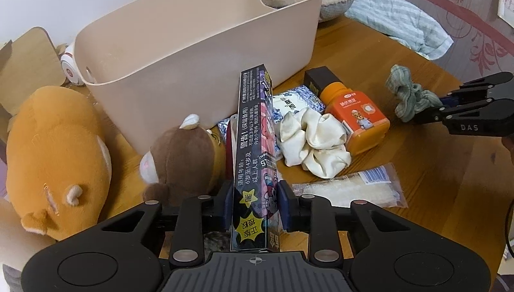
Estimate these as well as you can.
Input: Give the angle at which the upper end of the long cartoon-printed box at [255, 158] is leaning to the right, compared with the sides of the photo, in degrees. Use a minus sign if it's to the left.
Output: 1
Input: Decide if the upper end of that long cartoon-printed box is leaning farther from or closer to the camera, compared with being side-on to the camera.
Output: farther
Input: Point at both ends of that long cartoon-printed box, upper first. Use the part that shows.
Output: [256, 64] and [254, 251]
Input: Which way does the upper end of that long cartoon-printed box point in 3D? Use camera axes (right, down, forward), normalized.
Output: [0.00, -0.77, 0.64]
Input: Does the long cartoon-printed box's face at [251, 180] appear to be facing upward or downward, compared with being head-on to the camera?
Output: up
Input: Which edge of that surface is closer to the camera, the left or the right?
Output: right
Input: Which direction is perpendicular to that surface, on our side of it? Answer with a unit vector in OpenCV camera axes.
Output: [-0.36, -0.60, -0.72]
